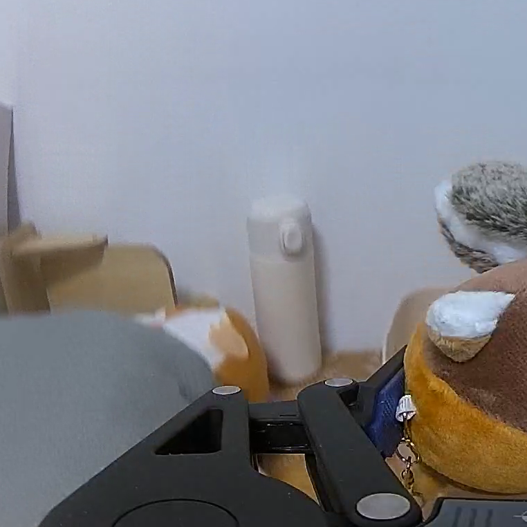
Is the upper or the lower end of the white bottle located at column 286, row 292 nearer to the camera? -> Upper
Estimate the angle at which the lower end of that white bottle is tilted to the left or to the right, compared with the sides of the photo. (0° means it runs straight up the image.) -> Right by 7 degrees
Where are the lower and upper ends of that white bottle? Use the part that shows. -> column 300, row 385 and column 278, row 197
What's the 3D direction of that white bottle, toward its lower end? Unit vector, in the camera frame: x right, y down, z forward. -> x=0.10, y=0.92, z=0.37
